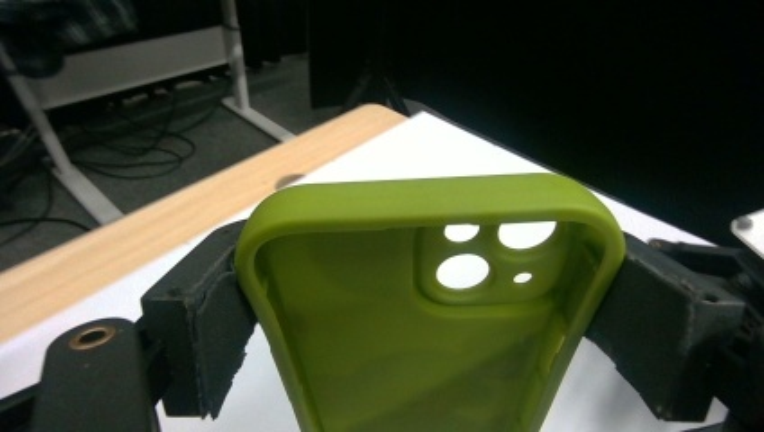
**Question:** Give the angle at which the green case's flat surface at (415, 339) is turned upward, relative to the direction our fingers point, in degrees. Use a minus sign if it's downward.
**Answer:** -11

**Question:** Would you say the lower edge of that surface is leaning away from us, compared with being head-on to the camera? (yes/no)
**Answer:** yes

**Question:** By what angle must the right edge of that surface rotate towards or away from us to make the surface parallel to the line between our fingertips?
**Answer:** turn it towards us by 3°

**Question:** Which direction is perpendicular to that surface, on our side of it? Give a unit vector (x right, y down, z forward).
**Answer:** [0.05, 0.49, -0.87]

